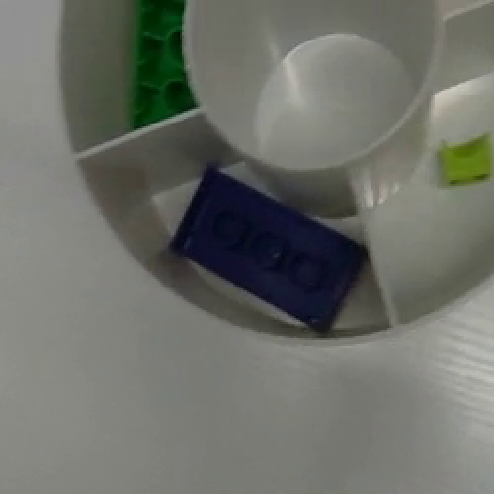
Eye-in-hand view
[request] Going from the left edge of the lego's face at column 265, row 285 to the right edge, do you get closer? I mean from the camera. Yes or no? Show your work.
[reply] Normal (right, down, forward): [-0.29, -0.18, -0.94]
Result: yes
